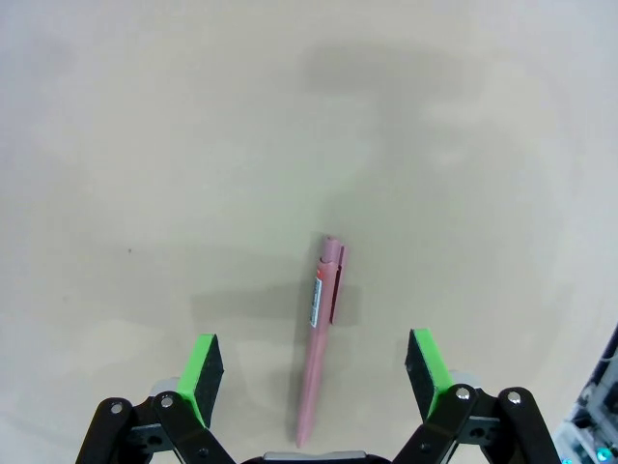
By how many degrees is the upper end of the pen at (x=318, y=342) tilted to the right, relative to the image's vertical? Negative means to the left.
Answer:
9
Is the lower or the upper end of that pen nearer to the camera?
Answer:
the upper end
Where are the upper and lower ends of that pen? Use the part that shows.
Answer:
(x=334, y=237) and (x=300, y=447)
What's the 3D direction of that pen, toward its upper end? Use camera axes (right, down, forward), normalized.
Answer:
[0.12, -0.95, -0.30]
